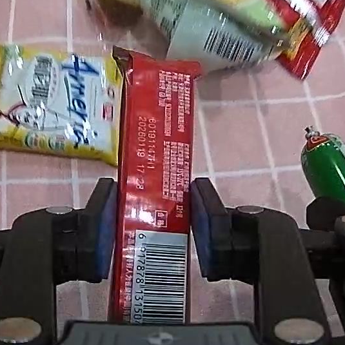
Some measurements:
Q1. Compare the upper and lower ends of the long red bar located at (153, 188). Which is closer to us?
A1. Lower

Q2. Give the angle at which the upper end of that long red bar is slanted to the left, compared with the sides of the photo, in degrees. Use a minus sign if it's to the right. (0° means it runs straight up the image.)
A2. -4

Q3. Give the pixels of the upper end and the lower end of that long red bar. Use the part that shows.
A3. (162, 50) and (145, 324)

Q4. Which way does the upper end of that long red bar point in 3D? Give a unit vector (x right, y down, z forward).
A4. x=0.05, y=-0.96, z=0.27

